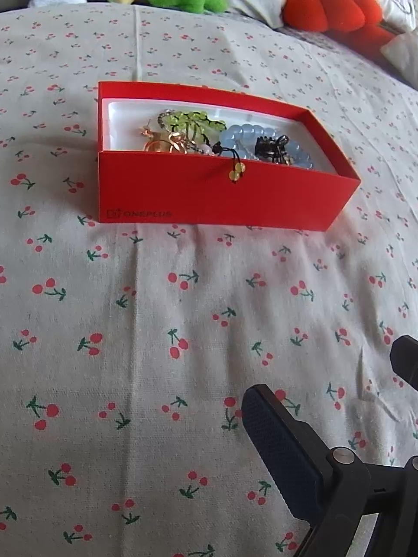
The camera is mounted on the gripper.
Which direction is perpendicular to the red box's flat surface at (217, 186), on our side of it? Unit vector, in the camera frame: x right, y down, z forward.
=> (0.18, 0.84, -0.50)
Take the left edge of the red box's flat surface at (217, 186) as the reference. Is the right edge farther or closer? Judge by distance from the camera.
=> Farther
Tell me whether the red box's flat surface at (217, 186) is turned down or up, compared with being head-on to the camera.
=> Down
